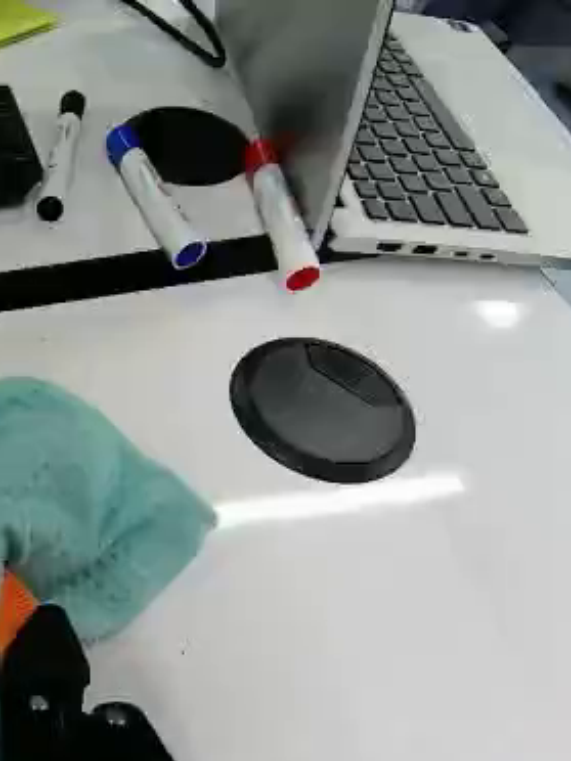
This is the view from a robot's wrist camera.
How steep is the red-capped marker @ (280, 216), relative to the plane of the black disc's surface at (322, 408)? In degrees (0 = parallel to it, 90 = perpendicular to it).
0°
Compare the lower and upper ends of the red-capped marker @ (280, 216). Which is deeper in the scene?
Upper
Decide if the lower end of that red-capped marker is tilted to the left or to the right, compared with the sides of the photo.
Right
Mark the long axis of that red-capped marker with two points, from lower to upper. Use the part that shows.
(307, 286) and (251, 142)
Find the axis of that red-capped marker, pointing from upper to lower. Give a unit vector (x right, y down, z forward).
[0.26, 0.79, -0.55]
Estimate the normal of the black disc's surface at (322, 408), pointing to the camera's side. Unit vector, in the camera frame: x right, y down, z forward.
[0.44, -0.60, -0.67]
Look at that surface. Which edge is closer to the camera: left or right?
Left
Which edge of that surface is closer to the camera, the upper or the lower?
Lower
